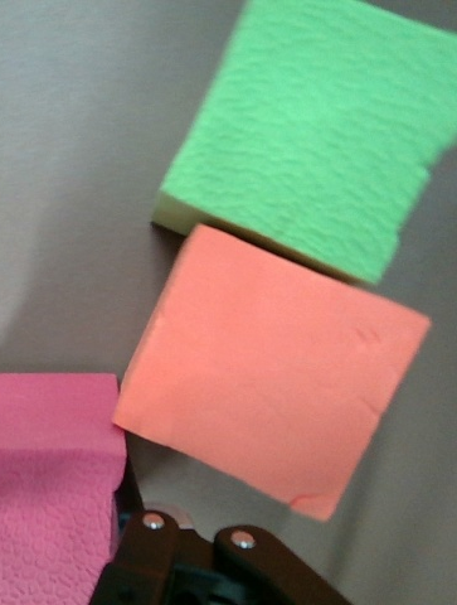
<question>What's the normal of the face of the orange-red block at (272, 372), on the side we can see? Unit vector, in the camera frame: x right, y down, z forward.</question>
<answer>(0.21, 0.06, -0.98)</answer>
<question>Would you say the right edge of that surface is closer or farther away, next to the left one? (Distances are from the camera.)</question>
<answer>farther away</answer>
